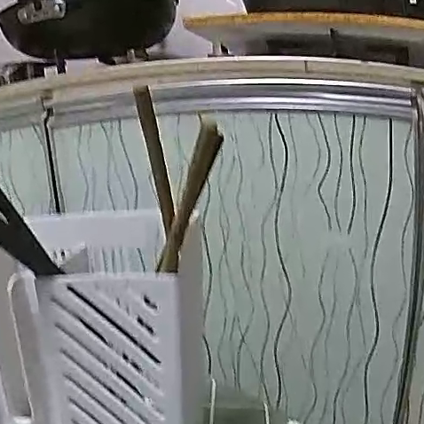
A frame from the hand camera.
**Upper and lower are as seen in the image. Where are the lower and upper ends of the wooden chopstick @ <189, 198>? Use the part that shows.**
<162, 274> and <215, 122>

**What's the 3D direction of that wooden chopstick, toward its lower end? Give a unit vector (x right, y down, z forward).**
(-0.31, 0.78, 0.54)

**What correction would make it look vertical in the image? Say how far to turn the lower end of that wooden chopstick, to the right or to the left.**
Turn it 19 degrees to the right

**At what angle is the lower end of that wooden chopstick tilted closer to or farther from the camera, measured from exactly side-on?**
33 degrees farther from the camera

